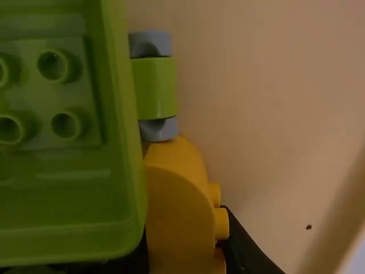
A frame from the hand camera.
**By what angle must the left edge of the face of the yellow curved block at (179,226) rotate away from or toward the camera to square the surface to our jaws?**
Turn it 1 degree toward the camera

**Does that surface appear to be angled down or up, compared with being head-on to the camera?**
Down

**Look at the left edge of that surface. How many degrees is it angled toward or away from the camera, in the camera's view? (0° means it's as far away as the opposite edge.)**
3 degrees away

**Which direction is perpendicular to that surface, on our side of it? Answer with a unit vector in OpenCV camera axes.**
[-0.03, 0.26, -0.97]

